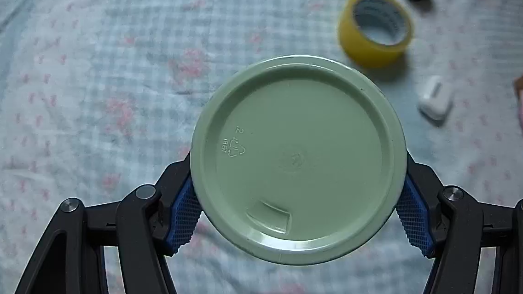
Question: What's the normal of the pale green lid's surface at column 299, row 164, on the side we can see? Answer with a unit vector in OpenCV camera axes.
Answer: (-0.13, -0.09, -0.99)

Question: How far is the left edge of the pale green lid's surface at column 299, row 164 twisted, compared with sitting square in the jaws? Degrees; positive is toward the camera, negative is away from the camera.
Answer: -1

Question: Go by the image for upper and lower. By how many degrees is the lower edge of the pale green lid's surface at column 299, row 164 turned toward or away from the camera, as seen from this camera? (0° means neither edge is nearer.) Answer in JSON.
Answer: {"direction": "toward", "degrees": 1}

